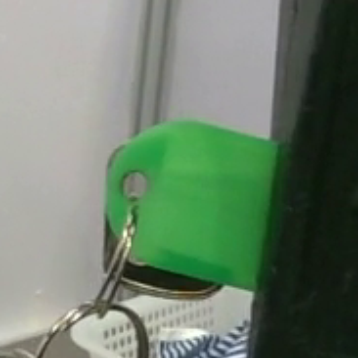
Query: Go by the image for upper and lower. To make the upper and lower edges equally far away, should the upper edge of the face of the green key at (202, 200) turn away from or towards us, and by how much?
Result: turn it away from us by 7°
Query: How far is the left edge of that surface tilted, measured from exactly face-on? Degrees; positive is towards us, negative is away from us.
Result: 8
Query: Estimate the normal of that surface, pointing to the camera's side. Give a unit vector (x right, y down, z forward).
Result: x=0.10, y=0.10, z=-0.99
